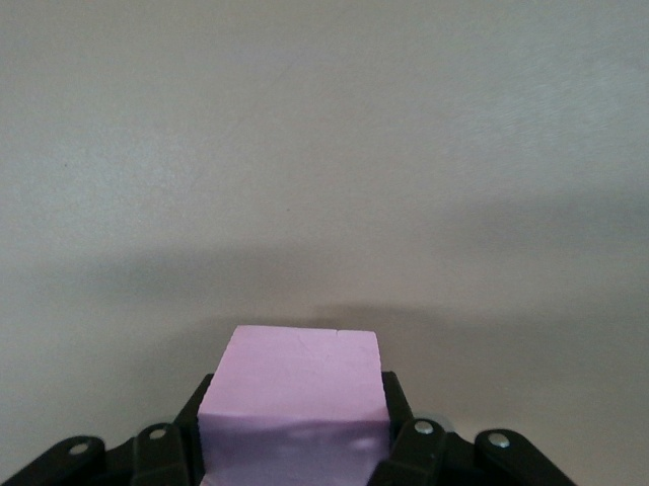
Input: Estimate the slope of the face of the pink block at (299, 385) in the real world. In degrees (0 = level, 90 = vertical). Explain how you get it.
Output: Normal (right, down, forward): [0.03, -0.97, -0.25]
Up: [-0.09, 0.13, -0.99]
Result: 83 degrees
